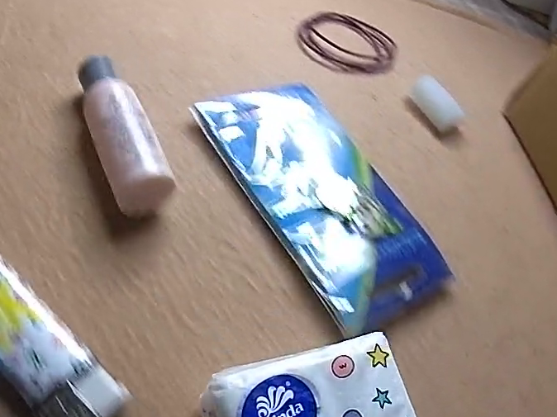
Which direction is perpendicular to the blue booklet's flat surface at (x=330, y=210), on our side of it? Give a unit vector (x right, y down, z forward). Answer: x=0.26, y=-0.59, z=-0.76
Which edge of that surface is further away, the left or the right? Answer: the right edge
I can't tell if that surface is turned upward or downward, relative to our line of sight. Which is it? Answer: upward
